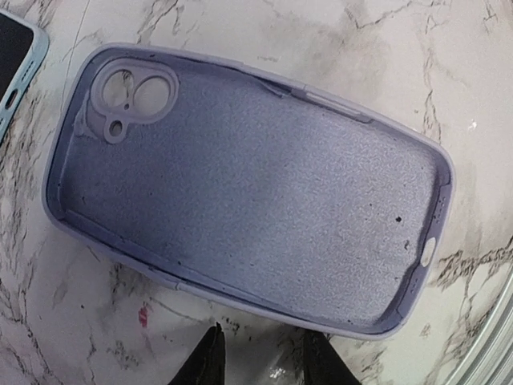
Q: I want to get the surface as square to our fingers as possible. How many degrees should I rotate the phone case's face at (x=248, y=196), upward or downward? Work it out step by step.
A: Normal (right, down, forward): (-0.05, 0.00, -1.00)
Fingers: (0.02, -0.40, 0.92)
Result: Turn it 24 deg down.
